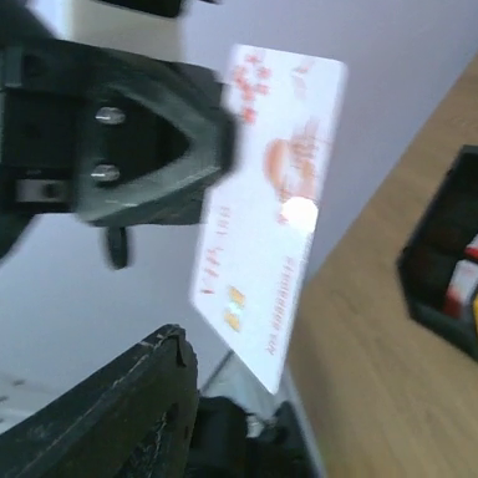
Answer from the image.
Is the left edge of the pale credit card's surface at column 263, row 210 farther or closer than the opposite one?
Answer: Farther
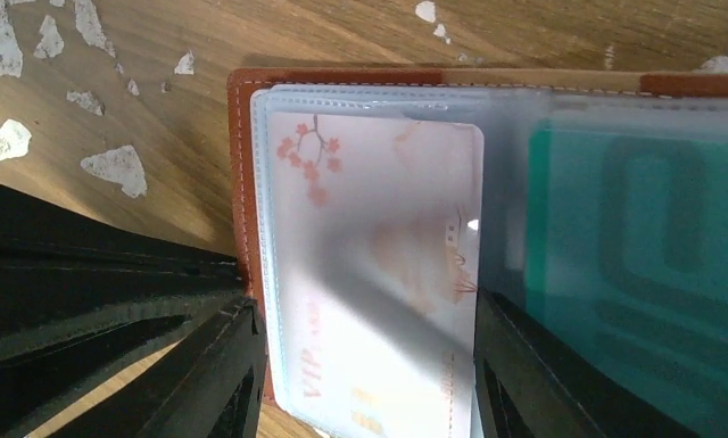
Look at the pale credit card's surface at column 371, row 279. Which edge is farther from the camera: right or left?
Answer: Left
